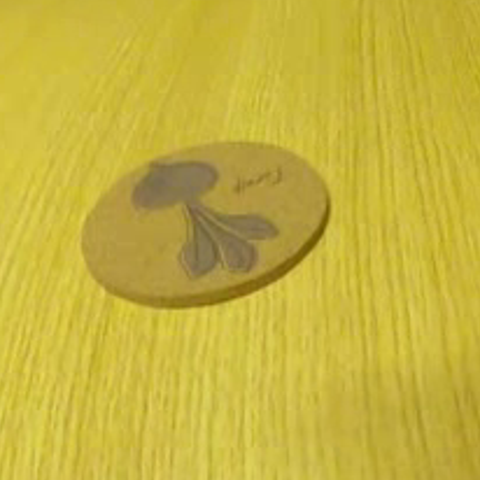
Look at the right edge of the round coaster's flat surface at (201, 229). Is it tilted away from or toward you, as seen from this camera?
toward me
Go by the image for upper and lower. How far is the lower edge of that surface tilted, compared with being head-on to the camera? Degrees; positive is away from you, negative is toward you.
-49
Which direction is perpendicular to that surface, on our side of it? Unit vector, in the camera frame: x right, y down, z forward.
x=-0.21, y=-0.72, z=-0.66
